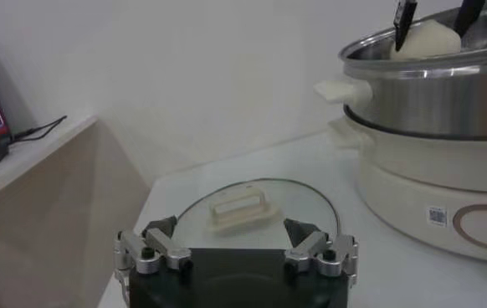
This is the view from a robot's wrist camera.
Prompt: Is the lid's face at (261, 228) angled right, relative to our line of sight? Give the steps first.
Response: Normal (right, down, forward): x=-0.24, y=-0.86, z=-0.44
Result: No

